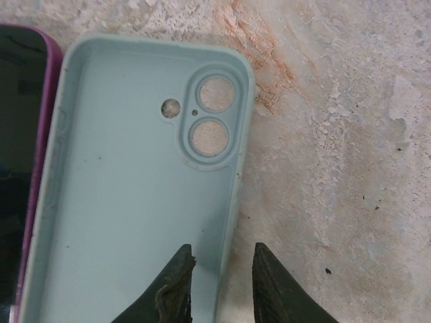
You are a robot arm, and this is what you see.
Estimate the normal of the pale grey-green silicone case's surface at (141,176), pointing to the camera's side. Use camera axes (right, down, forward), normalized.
x=-0.07, y=-0.03, z=-1.00
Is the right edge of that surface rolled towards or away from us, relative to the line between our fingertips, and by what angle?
2° towards us
